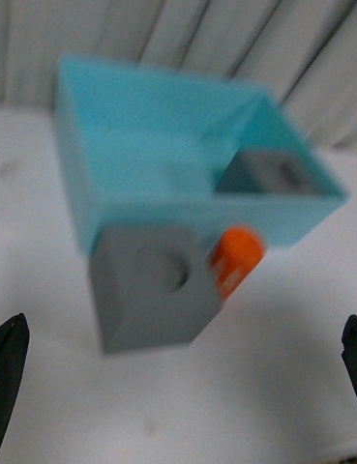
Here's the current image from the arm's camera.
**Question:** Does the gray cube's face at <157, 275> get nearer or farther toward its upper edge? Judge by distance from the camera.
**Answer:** farther

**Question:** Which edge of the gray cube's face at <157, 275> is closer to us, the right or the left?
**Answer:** left

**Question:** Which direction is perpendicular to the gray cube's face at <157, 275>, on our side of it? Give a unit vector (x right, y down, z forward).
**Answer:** [0.31, -0.63, -0.72]

